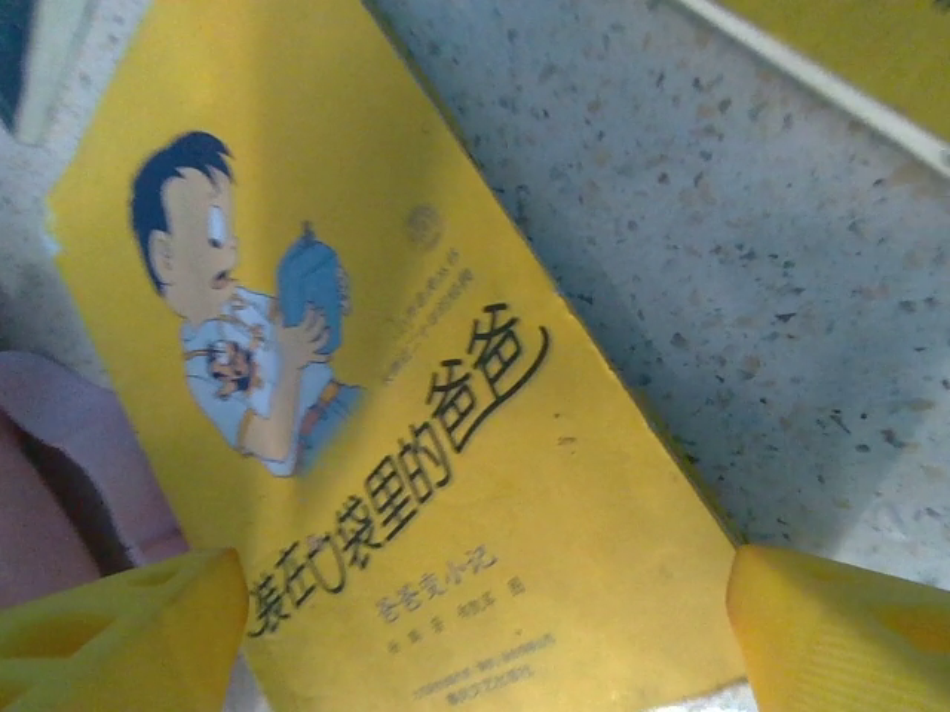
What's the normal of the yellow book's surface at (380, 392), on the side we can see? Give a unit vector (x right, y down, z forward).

[-0.49, 0.12, -0.86]

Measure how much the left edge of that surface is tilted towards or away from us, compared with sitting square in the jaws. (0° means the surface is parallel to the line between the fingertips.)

away by 29 deg

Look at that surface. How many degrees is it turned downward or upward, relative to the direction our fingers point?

up by 18 deg

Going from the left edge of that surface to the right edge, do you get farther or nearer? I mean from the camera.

nearer

